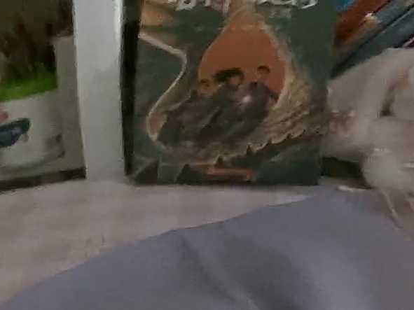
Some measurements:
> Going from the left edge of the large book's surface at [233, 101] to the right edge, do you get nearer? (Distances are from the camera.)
yes
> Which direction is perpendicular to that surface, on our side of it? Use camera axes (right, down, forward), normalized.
[-0.26, 0.02, -0.96]
